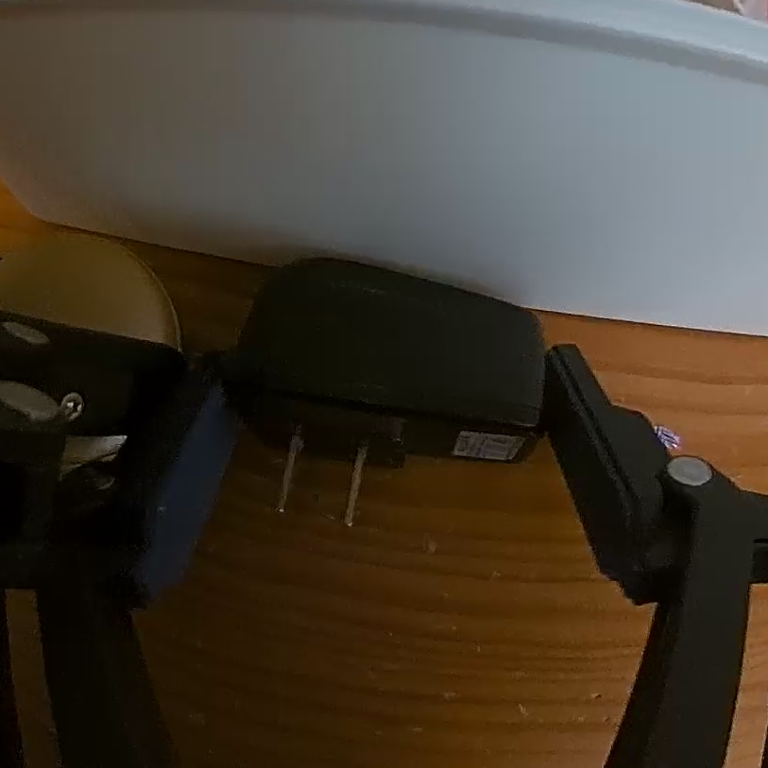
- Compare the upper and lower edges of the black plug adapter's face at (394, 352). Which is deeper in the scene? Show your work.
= Normal (right, down, forward): [0.04, -0.43, -0.90]
Result: Upper
